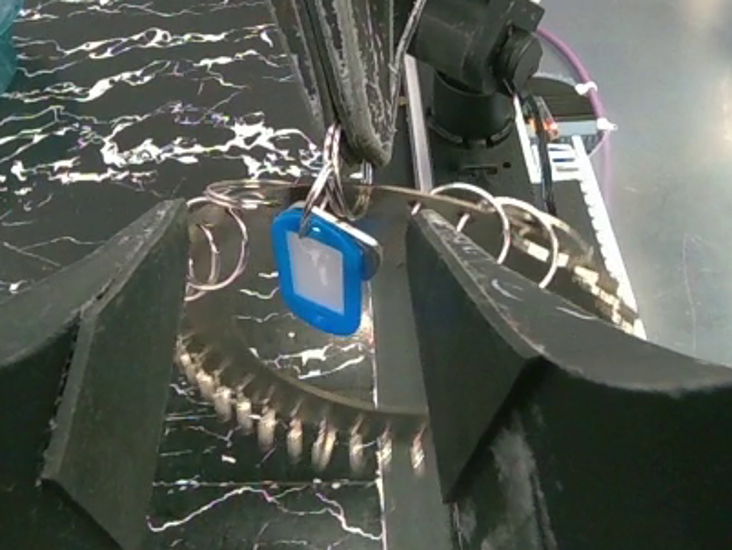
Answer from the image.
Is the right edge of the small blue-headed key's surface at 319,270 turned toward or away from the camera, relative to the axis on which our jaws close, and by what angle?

Toward by 31 deg.

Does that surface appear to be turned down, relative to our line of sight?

Yes.

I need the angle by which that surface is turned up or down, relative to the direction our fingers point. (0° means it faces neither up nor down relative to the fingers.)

Up by 12 deg.

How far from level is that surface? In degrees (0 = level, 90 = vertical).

77 deg.

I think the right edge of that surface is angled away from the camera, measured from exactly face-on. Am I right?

No.

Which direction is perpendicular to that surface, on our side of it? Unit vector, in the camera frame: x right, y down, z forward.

x=-0.47, y=0.64, z=-0.61

